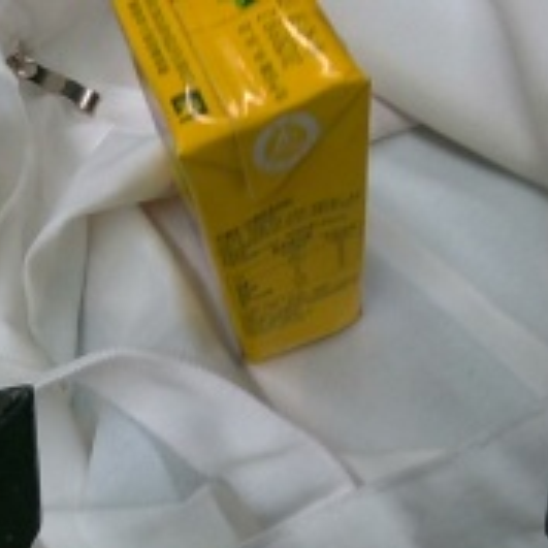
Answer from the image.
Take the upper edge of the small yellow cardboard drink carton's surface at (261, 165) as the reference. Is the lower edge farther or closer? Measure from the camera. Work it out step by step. Normal (right, down, forward): (0.39, 0.76, -0.51)
Result: Farther
